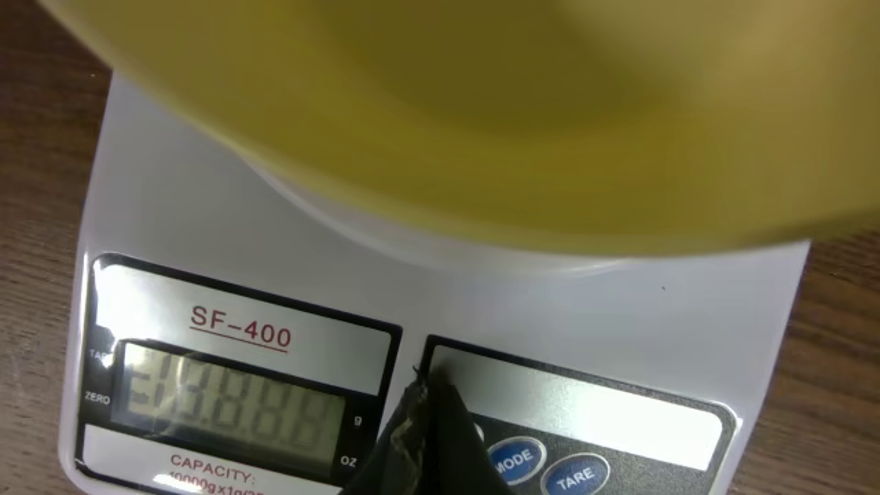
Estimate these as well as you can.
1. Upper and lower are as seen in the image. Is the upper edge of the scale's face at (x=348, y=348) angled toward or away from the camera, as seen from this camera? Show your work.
Normal (right, down, forward): (-0.05, 0.15, -0.99)
Result: Toward
